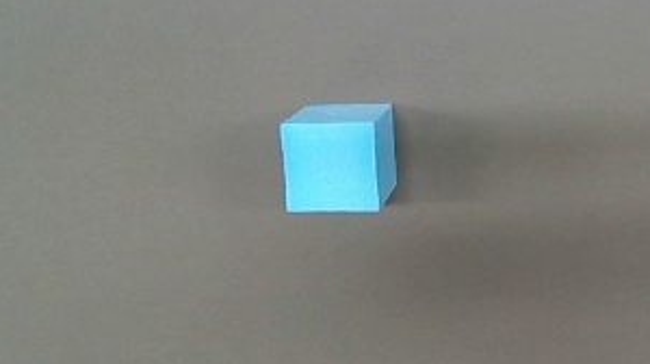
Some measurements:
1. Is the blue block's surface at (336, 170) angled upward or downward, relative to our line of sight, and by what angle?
19° downward
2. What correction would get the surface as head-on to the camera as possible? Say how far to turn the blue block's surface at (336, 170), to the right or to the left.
Turn it 14° to the right
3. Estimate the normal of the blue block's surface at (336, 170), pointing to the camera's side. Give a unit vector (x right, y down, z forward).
x=-0.25, y=0.32, z=-0.91
